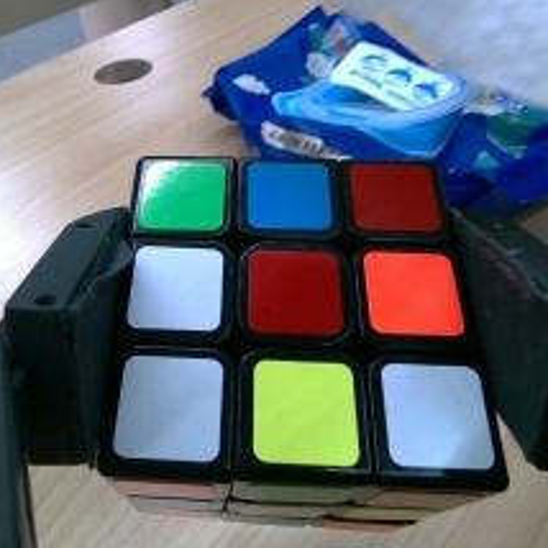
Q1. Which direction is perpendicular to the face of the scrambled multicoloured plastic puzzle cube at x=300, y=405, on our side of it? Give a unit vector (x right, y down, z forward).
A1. (0.05, -0.44, -0.90)

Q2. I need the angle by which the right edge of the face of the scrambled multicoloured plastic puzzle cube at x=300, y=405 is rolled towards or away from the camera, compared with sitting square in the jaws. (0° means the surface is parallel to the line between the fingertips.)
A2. Towards by 1 deg

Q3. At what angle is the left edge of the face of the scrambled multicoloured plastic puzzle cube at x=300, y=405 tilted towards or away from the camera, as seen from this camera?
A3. Towards by 5 deg

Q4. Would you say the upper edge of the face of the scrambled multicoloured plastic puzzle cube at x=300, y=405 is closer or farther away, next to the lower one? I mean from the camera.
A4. Farther away

